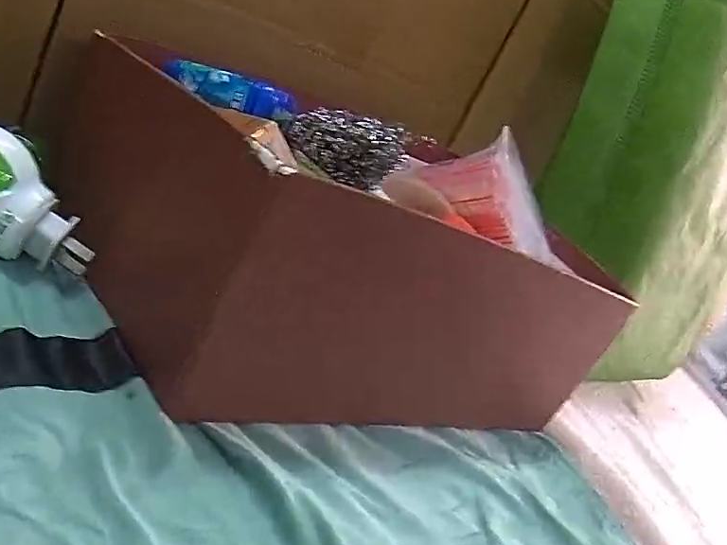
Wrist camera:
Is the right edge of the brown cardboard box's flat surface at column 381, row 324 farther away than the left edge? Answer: Yes
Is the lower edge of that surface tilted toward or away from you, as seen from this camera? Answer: Away from me
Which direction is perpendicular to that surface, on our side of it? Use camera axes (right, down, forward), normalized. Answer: [0.53, 0.57, -0.62]
